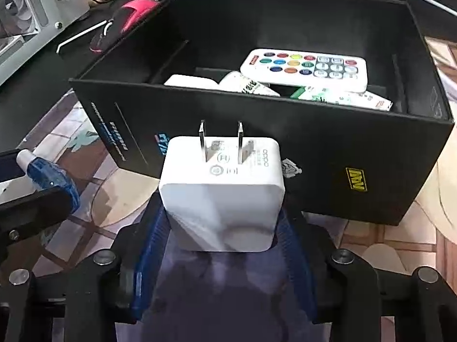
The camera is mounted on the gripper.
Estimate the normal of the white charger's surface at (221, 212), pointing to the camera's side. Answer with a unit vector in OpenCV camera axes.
(-0.04, 0.74, -0.67)

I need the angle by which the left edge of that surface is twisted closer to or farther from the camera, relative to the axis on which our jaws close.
3° farther

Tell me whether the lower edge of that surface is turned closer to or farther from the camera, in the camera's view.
farther

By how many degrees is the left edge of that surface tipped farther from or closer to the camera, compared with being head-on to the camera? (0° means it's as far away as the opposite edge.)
6° farther

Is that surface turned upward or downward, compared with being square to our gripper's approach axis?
down

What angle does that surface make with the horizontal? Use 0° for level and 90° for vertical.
85°

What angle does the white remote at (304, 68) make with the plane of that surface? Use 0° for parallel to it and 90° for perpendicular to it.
19°

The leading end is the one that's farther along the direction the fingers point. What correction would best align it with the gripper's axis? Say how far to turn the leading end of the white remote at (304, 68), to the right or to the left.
turn it 67° right

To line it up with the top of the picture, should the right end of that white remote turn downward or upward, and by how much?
turn it 6° up

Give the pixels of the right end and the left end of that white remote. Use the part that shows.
(368, 77) and (240, 62)

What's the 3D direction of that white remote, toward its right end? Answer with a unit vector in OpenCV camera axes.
(0.92, 0.20, -0.32)

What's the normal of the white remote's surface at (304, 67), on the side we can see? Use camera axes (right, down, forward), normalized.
(-0.12, -0.65, -0.75)

